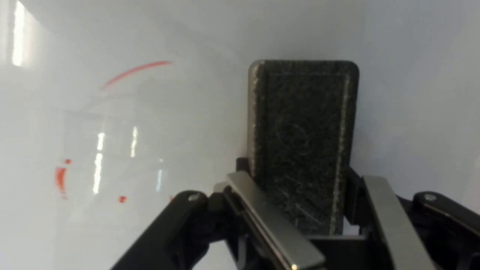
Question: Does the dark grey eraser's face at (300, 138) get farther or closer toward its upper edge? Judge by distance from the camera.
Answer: Closer

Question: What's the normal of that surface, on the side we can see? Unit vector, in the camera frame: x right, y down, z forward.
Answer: (0.05, 0.19, -0.98)

